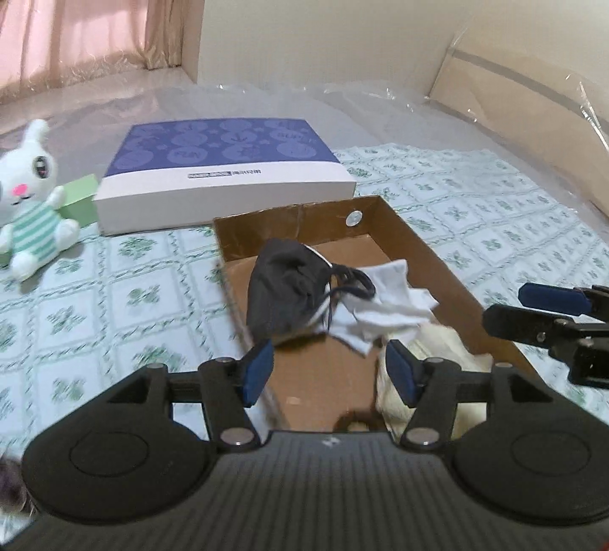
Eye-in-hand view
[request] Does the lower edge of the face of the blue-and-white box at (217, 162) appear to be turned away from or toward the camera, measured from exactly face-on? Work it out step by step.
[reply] Normal (right, down, forward): x=0.13, y=-0.69, z=-0.72
Result: Toward.
